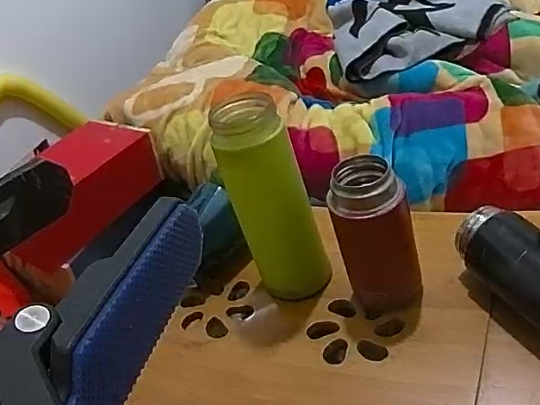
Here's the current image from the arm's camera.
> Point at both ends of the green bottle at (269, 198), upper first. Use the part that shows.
(237, 96) and (306, 298)
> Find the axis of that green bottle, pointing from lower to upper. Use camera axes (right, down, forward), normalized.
[-0.27, -0.81, -0.52]
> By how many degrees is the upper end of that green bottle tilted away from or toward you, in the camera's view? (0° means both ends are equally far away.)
Toward me by 32°
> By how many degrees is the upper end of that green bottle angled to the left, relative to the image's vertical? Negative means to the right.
19
